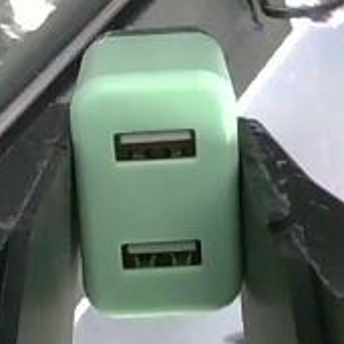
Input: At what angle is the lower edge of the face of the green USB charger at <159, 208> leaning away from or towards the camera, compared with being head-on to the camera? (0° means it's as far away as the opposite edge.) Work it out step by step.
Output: Normal (right, down, forward): (0.03, 0.32, -0.95)
Result: away by 21°
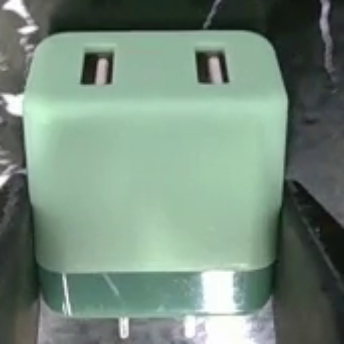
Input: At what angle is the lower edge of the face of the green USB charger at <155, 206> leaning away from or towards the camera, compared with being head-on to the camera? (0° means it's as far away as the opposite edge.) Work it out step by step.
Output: Normal (right, down, forward): (-0.01, 0.47, -0.88)
Result: away by 30°
